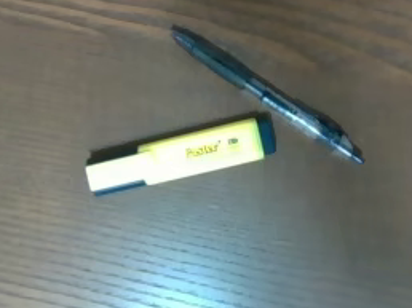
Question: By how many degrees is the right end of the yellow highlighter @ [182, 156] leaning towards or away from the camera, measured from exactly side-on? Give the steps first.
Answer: Ends: right [274, 135]; left [87, 178]
Axis, left to right (right, down, forward): x=0.97, y=-0.22, z=-0.04
Result: Towards by 5°

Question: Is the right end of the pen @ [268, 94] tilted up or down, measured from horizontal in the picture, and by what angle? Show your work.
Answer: Ends: right [365, 159]; left [171, 29]
Result: Down by 34°

